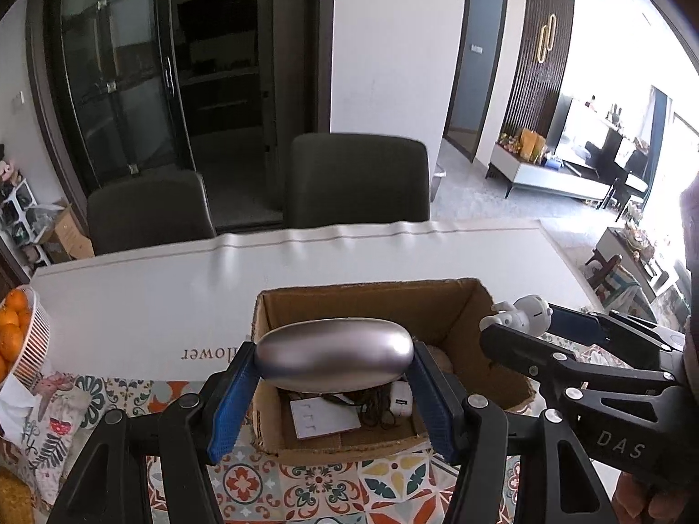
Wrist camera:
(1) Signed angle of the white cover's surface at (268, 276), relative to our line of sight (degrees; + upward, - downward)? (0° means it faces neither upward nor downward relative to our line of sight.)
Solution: 42
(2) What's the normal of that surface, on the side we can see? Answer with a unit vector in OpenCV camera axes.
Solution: [0.07, -0.70, -0.72]
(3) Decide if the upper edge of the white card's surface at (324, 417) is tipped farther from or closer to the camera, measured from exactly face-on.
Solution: Farther from the camera.
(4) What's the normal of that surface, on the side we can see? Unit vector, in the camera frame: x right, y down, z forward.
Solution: [0.09, -0.69, -0.72]
